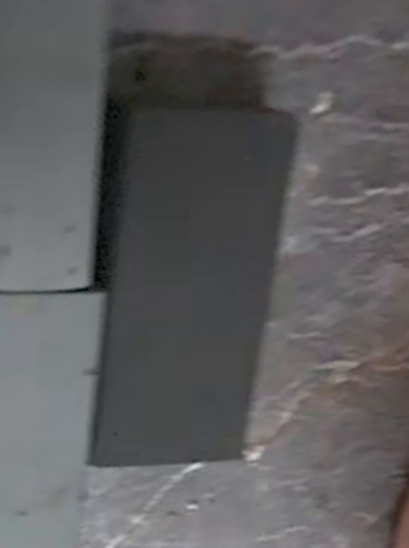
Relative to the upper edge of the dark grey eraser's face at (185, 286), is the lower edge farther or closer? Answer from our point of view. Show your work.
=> Normal (right, down, forward): (0.44, 0.25, -0.86)
Result: Farther.
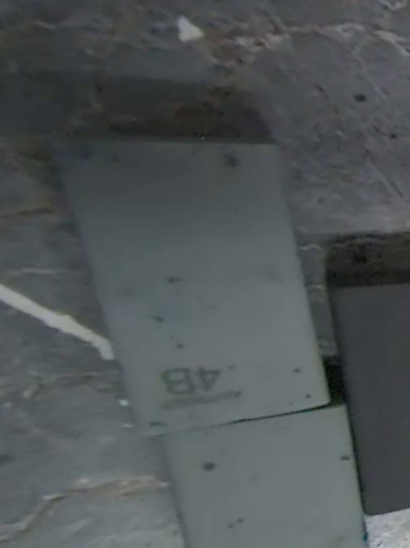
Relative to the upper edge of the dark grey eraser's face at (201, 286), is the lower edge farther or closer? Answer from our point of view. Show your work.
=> Normal (right, down, forward): (-0.05, 0.24, -0.97)
Result: Farther.
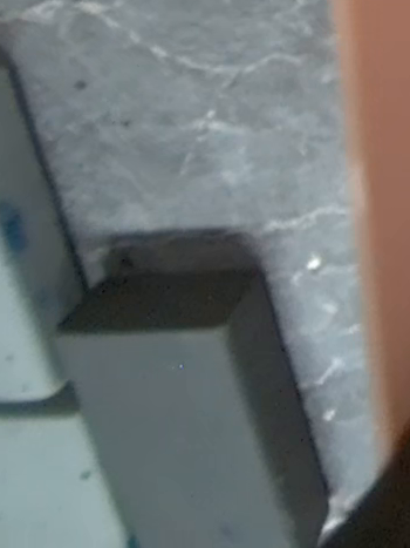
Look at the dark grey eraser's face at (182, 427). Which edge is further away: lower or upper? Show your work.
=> Normal (right, down, forward): (-0.47, 0.61, -0.64)
Result: Lower.
